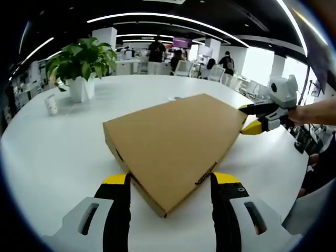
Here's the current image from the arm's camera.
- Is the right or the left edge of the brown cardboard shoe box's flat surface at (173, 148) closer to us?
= The left edge
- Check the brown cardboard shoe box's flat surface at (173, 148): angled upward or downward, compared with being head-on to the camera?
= Upward
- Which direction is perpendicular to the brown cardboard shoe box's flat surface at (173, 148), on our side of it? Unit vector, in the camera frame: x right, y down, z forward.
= [0.12, -0.77, -0.62]
